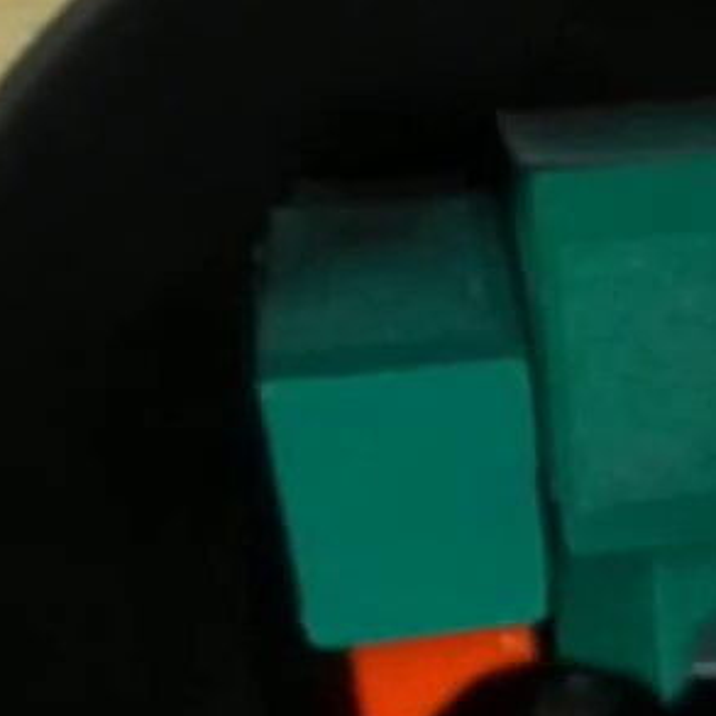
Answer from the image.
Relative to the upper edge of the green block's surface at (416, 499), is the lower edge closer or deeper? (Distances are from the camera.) Deeper.
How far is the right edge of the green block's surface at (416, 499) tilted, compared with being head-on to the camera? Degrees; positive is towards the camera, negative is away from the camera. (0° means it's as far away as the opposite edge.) -4
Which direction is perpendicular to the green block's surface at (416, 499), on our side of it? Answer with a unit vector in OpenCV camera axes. [0.04, 0.29, -0.96]
